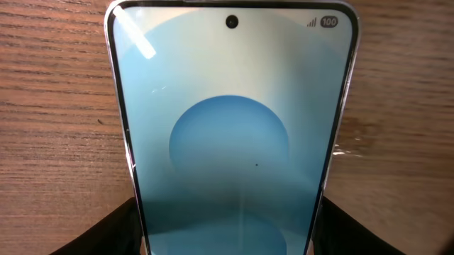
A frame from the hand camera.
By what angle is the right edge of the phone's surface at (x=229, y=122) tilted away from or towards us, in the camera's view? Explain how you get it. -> Normal (right, down, forward): (0.03, 0.35, -0.93)
Result: Away by 2°.
